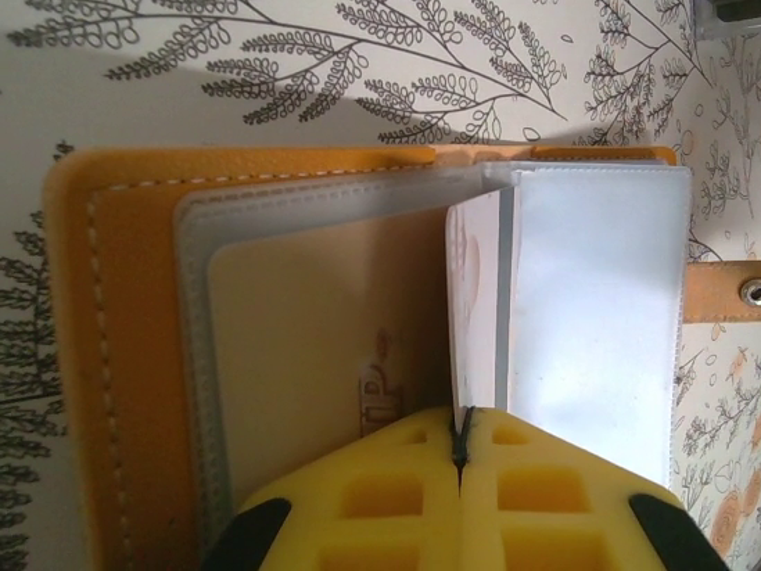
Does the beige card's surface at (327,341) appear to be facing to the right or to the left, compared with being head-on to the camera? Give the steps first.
Normal (right, down, forward): (0.61, 0.15, -0.78)
Result: Right.
